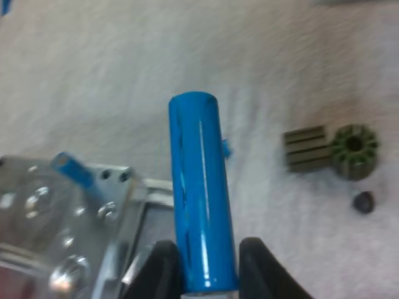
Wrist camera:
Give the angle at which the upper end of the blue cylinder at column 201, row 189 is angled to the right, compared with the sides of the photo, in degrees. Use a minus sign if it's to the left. -5
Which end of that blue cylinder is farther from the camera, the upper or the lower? Upper
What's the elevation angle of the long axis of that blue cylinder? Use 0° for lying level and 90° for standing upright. 13 deg
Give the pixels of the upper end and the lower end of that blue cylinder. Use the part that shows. column 193, row 92 and column 209, row 292
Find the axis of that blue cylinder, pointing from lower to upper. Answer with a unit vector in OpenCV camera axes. (-0.08, -0.97, 0.24)
